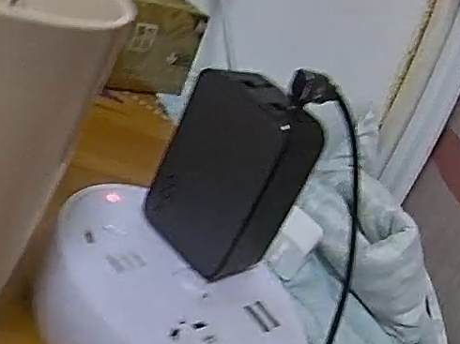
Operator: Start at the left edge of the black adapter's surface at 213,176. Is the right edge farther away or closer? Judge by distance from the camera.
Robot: Closer
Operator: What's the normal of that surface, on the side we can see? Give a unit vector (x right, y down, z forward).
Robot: [-0.49, 0.10, -0.87]
